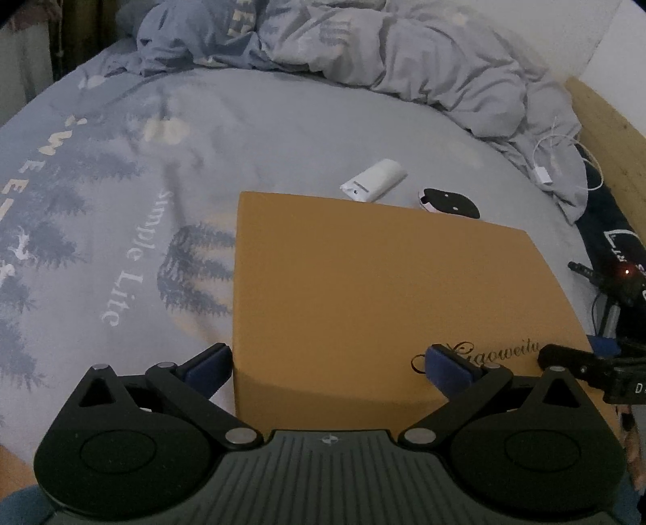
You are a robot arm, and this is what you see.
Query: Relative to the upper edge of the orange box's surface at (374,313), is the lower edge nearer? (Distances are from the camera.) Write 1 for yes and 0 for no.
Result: 1
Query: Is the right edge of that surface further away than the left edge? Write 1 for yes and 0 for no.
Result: 1
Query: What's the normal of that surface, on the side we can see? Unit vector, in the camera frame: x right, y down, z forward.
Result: x=0.23, y=-0.63, z=-0.74
